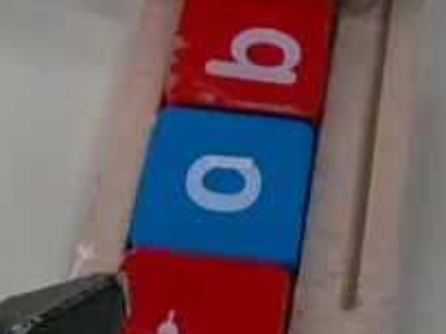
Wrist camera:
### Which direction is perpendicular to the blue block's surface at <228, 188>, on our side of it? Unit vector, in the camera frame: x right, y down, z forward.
x=-0.08, y=-0.49, z=-0.87

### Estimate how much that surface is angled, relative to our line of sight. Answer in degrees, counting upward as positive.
28

